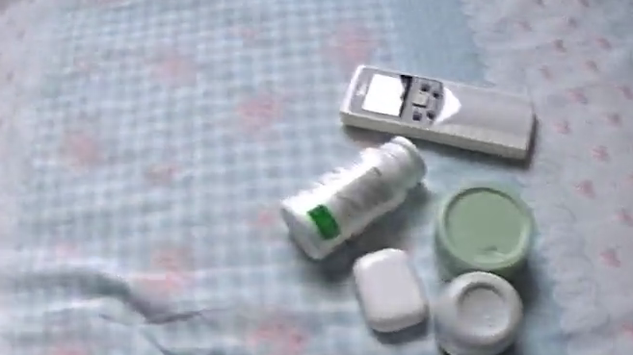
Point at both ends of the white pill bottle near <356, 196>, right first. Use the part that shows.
<419, 152> and <294, 240>

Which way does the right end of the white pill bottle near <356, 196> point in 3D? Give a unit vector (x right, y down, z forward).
[0.79, -0.53, 0.30]

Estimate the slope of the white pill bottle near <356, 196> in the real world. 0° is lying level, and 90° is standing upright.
4°.

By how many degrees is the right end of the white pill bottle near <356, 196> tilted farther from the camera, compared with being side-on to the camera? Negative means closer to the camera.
20

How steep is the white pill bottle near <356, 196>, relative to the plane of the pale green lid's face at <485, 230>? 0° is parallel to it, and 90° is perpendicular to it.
2°.

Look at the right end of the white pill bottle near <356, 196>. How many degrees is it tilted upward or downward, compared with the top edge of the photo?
35° up.

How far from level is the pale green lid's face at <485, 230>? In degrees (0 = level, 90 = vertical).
2°.

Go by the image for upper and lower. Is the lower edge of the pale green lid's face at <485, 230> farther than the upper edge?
Nope.

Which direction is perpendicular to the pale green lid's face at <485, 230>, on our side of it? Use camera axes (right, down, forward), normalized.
[-0.08, -0.53, -0.84]

